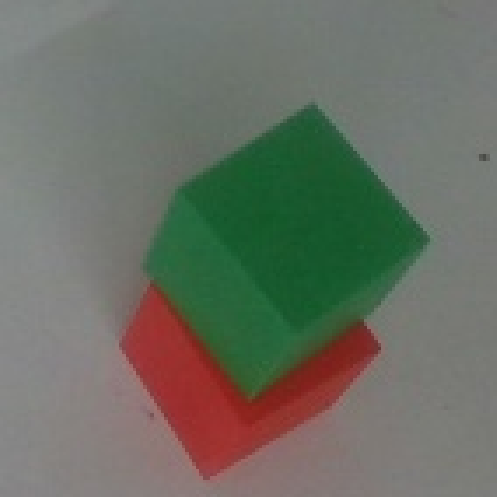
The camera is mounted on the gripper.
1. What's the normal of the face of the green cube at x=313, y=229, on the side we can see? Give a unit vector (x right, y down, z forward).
[0.19, -0.42, -0.89]
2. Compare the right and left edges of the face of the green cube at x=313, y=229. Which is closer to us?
left
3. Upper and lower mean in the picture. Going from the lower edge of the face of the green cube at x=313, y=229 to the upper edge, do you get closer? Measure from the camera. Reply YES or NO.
NO
